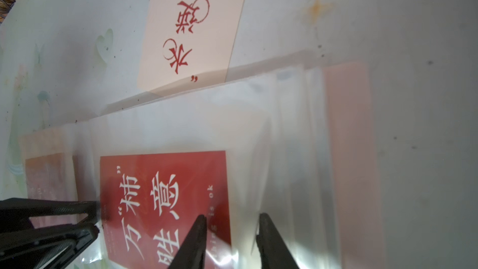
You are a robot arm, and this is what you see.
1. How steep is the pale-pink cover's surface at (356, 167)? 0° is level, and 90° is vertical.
0 degrees.
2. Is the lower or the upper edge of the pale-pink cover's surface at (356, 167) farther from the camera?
The lower edge.
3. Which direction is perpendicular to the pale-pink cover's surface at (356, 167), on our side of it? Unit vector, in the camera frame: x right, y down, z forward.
(-0.41, 0.07, -0.91)
